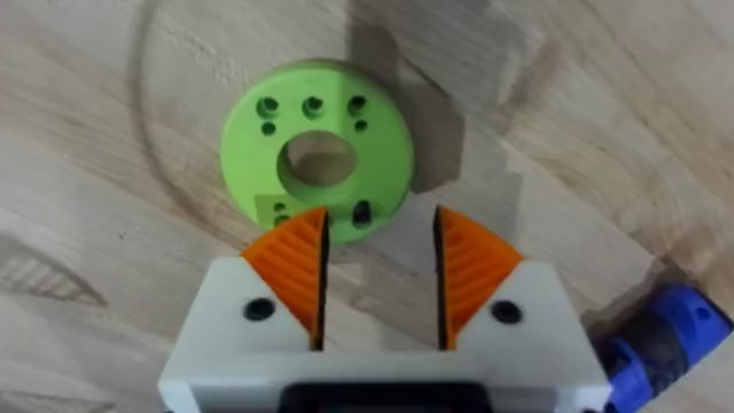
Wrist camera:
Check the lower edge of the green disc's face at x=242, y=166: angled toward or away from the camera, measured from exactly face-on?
Away.

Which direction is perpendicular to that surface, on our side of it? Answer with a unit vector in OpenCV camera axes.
[0.04, 0.51, -0.86]

